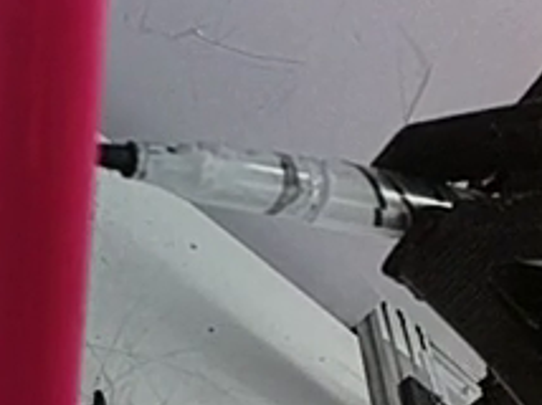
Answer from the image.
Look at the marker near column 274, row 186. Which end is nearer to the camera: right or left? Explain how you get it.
Ends: left column 98, row 158; right column 450, row 215
Axis, right to left (right, down, forward): (-0.83, -0.13, -0.55)
Result: The left end.
